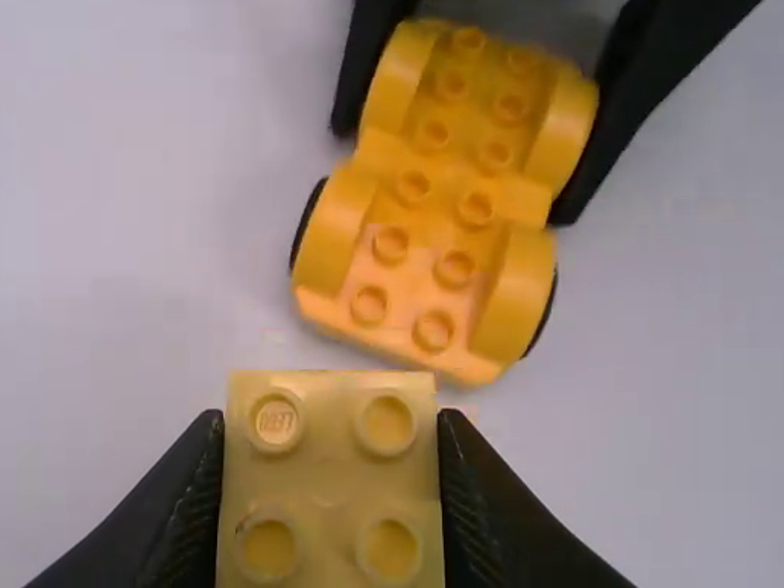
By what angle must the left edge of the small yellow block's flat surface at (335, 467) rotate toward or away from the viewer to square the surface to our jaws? turn it toward the viewer by 1°
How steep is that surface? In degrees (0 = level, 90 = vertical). 5°
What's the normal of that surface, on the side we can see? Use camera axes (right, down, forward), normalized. (0.09, -0.19, -0.98)
